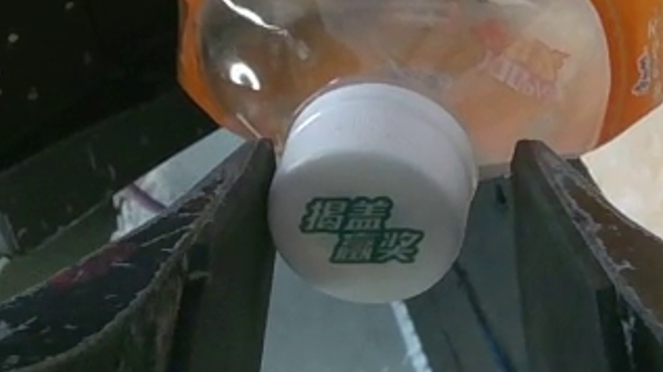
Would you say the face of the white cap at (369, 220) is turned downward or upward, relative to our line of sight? downward
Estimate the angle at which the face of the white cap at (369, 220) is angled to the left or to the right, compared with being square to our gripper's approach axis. to the left by 1 degree
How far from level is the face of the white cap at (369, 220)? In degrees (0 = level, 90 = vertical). 63 degrees
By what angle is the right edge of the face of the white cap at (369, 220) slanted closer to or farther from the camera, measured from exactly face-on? closer to the camera by 4 degrees
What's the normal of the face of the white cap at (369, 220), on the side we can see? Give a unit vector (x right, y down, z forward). x=-0.09, y=0.49, z=-0.87
